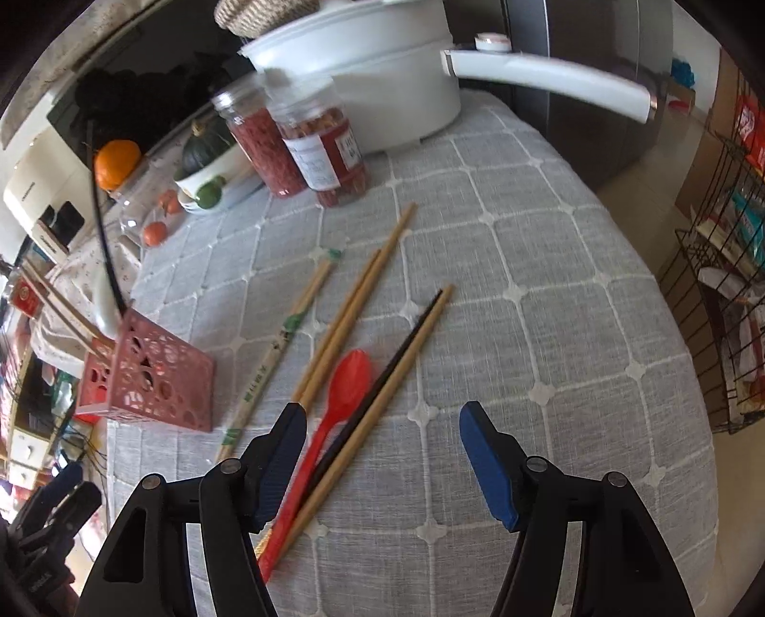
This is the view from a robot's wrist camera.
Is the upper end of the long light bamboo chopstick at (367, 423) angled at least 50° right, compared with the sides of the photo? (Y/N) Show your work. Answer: Ends: upper (453, 285); lower (276, 555)
Result: N
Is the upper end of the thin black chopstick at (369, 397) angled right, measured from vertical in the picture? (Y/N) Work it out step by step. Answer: Ends: upper (441, 289); lower (296, 502)
Result: Y
